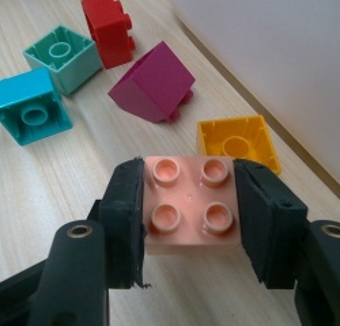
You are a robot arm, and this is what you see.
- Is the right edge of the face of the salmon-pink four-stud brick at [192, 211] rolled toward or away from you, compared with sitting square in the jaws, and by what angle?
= 0 deg
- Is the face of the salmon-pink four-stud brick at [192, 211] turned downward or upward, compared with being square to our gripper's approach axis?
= Upward
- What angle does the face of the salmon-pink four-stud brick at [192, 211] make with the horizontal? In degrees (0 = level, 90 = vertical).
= 5 deg
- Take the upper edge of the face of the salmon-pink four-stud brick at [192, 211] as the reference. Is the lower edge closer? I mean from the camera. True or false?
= True
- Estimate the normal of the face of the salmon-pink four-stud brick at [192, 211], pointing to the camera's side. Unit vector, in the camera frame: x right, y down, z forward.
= x=0.03, y=-0.44, z=-0.90
